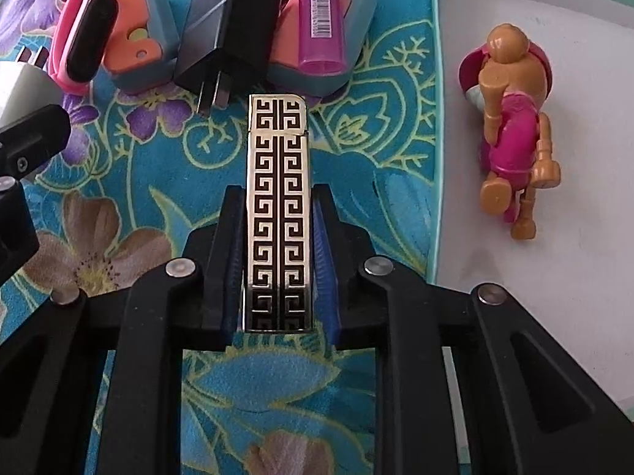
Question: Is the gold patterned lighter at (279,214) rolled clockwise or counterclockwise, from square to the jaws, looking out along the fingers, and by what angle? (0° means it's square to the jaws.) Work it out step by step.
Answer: Ends: upper (277,94); lower (280,333)
Axis, lower to upper (right, down, forward): x=-0.04, y=-0.99, z=0.10
Fingers: x=-0.11, y=-0.58, z=0.80
Result: counterclockwise by 1 deg

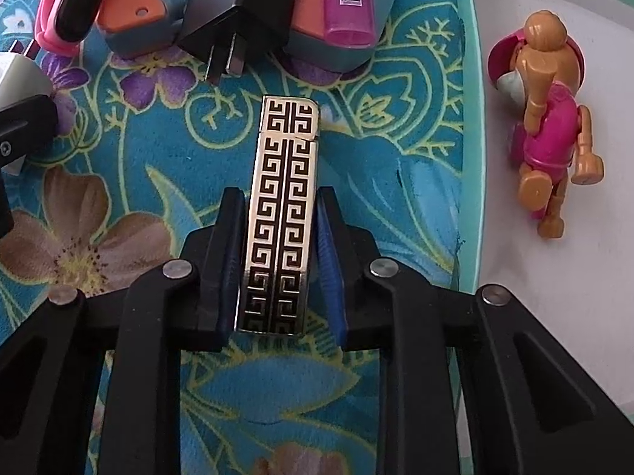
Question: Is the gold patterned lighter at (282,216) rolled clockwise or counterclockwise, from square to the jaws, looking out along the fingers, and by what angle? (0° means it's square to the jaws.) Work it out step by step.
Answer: Ends: upper (293,97); lower (269,334)
Axis, lower to upper (right, down, forward): x=0.07, y=-0.99, z=0.15
Fingers: x=-0.11, y=-0.58, z=0.81
Result: clockwise by 8 deg

